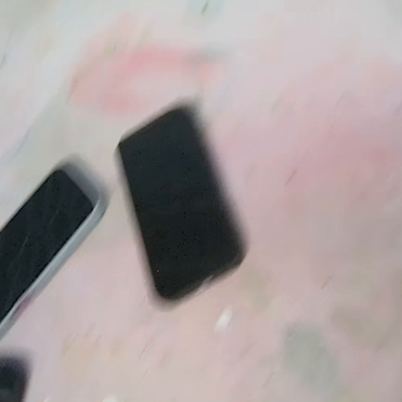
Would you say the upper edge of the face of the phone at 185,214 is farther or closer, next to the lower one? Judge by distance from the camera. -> Farther.
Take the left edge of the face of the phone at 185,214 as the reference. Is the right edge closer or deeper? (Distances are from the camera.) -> Closer.
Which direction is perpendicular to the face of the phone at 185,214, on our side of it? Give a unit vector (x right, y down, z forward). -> (-0.40, -0.37, -0.84)
